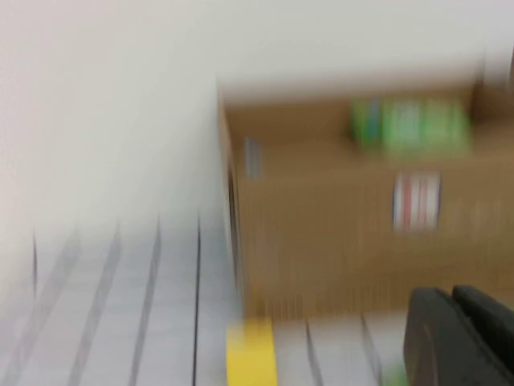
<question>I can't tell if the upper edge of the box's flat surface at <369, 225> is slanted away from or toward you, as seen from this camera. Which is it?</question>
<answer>toward</answer>
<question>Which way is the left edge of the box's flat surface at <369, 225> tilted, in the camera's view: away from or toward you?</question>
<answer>toward</answer>
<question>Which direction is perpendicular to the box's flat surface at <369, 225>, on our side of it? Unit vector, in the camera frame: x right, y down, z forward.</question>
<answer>[0.14, 0.47, -0.87]</answer>
